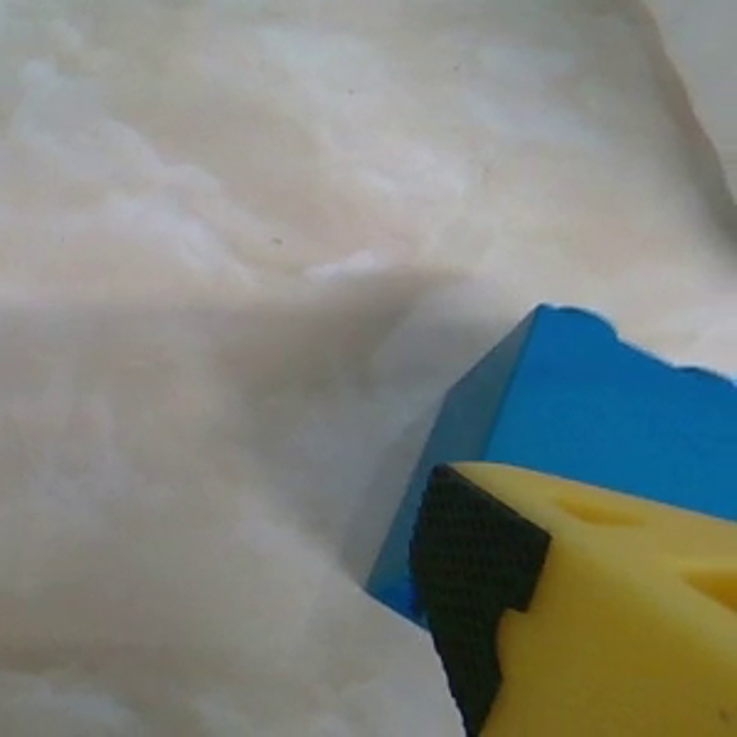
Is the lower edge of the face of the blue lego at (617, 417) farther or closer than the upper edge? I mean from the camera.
Closer

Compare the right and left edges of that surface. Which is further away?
Right

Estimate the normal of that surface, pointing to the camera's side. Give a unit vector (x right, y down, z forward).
(0.28, -0.45, -0.85)

